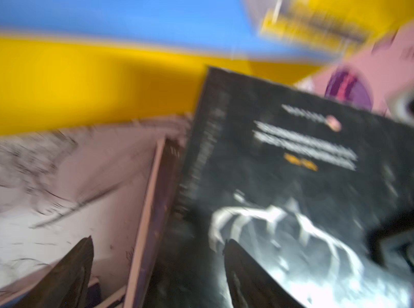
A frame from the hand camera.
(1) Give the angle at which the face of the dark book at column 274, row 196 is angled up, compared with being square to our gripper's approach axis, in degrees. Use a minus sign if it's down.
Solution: 35
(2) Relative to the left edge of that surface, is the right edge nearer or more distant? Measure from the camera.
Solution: more distant
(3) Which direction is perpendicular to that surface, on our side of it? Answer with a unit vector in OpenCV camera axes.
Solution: [0.28, -0.13, -0.95]
